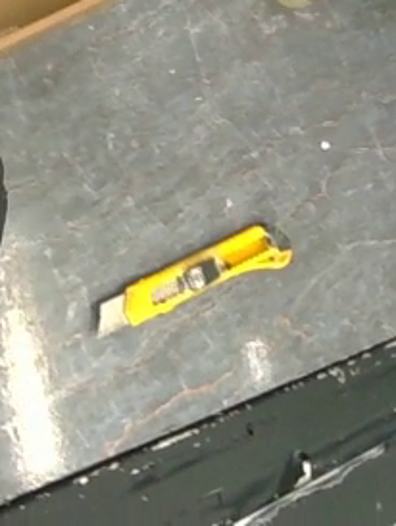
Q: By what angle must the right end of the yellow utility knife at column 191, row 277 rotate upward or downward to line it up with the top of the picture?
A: Turn it down by 26 degrees.
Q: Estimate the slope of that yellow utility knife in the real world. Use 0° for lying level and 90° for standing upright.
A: 1 degree.
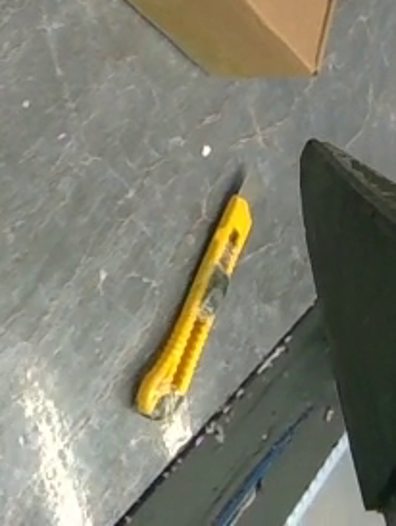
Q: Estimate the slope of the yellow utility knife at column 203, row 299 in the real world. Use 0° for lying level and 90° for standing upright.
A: 0 degrees.
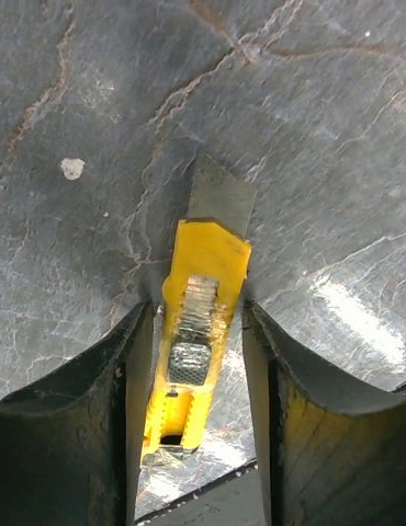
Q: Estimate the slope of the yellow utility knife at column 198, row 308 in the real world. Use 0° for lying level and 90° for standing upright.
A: 2 degrees.
